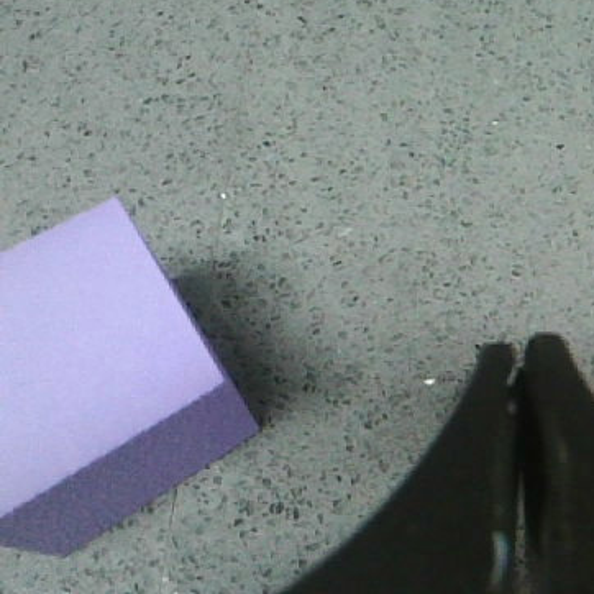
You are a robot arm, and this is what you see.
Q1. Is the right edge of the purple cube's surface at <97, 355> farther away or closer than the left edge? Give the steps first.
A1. Normal (right, down, forward): x=-0.10, y=-0.32, z=-0.94
Result: Closer

